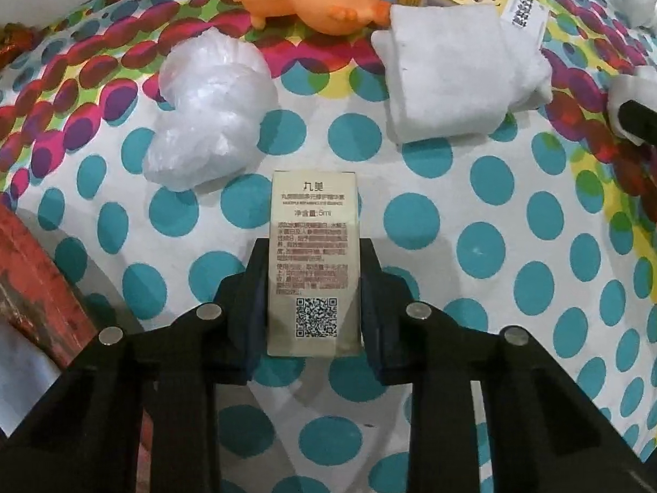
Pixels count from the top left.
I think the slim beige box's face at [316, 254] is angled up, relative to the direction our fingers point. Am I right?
yes
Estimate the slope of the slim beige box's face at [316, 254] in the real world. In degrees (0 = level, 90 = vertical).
6°
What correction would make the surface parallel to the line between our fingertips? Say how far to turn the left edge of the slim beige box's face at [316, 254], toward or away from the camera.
turn it away from the camera by 4°
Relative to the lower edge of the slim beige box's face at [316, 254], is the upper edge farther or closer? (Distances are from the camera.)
farther
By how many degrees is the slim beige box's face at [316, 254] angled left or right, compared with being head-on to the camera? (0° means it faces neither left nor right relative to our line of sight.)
right by 5°
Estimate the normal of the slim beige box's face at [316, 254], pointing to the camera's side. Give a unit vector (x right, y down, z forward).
x=0.12, y=-0.18, z=-0.98
